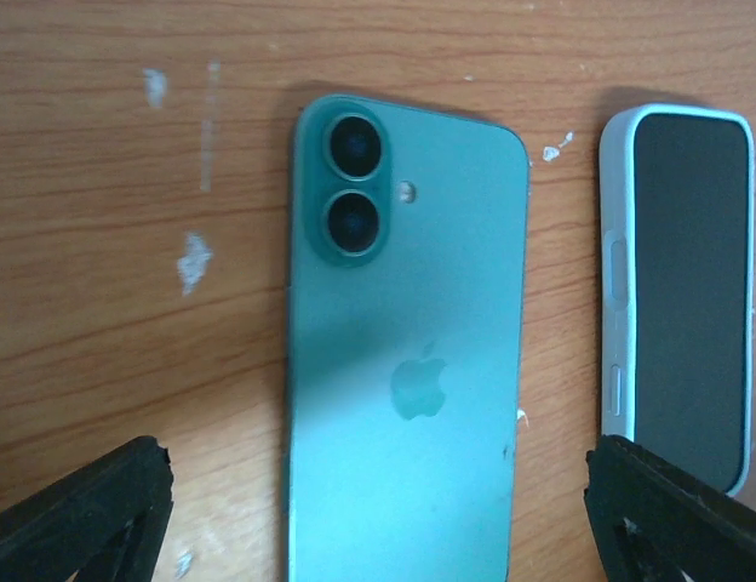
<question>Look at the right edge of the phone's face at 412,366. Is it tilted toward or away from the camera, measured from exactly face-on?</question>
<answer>away from the camera</answer>
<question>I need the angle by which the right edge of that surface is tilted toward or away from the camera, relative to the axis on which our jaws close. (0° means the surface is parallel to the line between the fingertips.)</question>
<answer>away from the camera by 27 degrees</answer>
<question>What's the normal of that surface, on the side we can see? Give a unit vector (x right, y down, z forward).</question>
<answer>[0.45, 0.07, -0.89]</answer>
